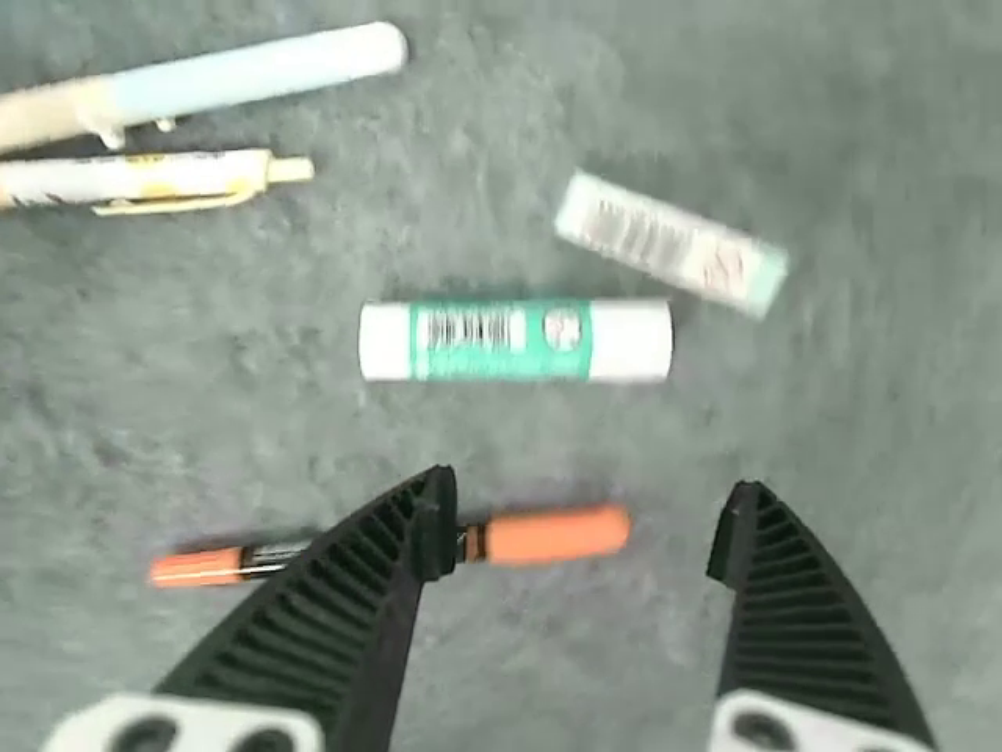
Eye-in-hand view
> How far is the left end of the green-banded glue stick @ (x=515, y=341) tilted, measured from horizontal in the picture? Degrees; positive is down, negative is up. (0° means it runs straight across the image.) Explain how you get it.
Ends: left (x=359, y=341); right (x=671, y=341)
Result: 0
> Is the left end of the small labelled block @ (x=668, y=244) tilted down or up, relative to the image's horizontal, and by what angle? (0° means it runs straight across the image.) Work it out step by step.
Ends: left (x=560, y=203); right (x=780, y=287)
Result: 21 deg up
